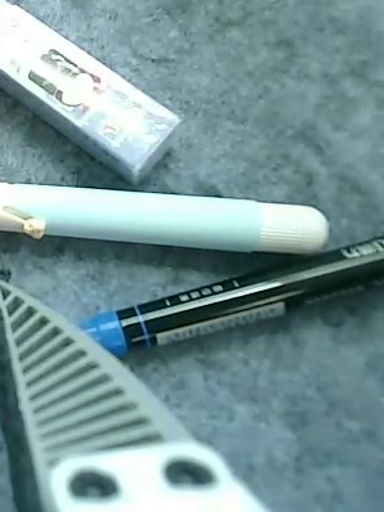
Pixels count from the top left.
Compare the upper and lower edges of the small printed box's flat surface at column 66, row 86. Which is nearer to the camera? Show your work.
Normal (right, down, forward): x=0.13, y=-0.10, z=-0.99
Result: the lower edge
